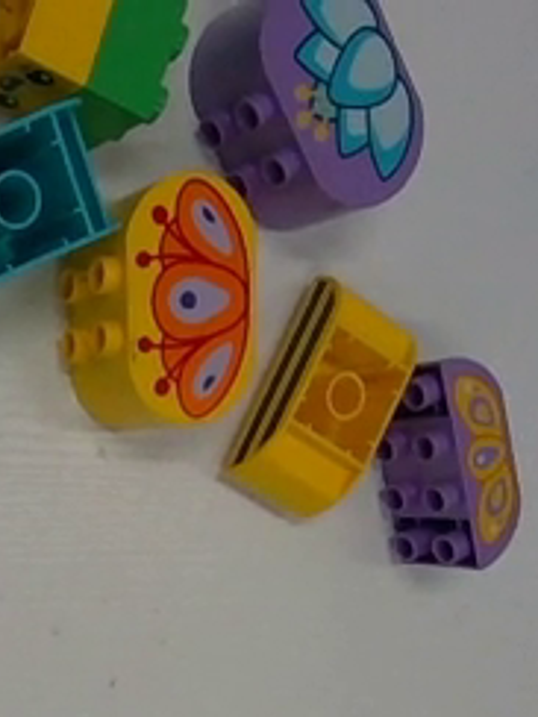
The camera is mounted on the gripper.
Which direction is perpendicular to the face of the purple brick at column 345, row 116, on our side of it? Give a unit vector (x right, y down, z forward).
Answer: x=0.60, y=-0.07, z=-0.80
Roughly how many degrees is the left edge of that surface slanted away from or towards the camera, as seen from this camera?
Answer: towards the camera by 40°
